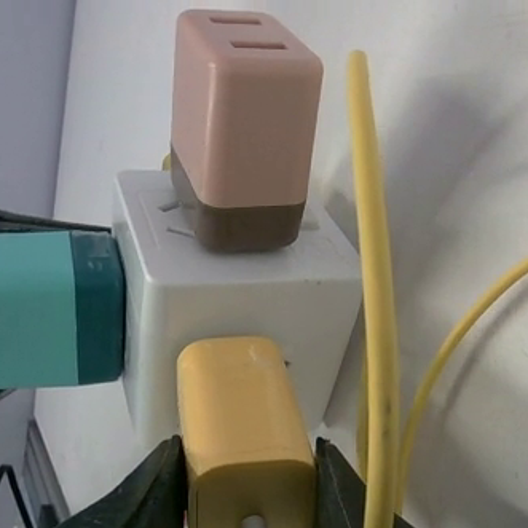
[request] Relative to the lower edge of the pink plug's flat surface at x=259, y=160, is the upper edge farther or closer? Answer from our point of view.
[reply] Closer
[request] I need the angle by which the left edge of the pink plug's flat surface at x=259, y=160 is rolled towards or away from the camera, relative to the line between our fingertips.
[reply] Towards by 14 degrees
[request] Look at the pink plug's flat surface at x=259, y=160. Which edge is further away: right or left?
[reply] Right
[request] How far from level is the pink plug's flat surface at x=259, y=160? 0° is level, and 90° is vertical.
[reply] 84 degrees
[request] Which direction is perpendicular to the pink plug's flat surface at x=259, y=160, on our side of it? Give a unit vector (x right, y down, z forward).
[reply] x=0.22, y=0.51, z=-0.83
